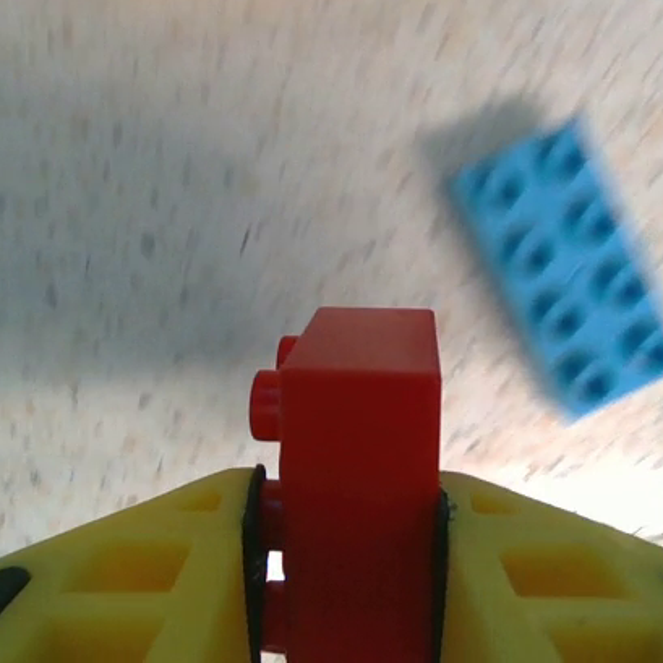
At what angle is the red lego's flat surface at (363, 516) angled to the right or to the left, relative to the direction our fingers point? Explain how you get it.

Normal (right, down, forward): x=-0.13, y=0.19, z=-0.97
Fingers: x=0.03, y=-0.53, z=0.85
Result: 6° to the left

